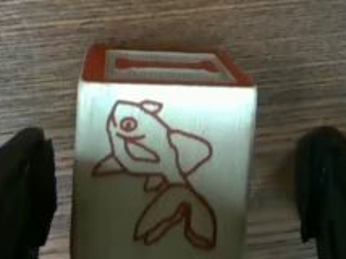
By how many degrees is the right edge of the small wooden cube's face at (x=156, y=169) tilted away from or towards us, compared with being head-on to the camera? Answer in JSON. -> {"direction": "away", "degrees": 4}
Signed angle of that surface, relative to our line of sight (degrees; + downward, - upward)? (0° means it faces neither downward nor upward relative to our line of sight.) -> 24
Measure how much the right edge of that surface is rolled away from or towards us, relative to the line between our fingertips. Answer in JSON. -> {"direction": "away", "degrees": 6}
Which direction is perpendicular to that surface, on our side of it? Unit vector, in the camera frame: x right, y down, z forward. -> (0.09, 0.34, -0.94)
